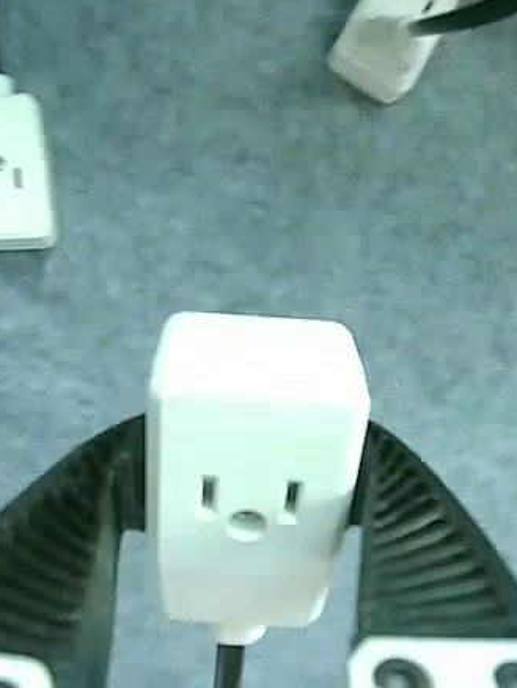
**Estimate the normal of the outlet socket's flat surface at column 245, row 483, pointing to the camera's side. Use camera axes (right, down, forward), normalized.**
[0.08, 0.48, -0.87]

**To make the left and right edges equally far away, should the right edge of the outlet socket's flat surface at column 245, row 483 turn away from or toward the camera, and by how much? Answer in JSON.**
{"turn": "toward", "degrees": 5}

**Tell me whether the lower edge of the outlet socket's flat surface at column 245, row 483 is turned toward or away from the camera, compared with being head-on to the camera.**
Away

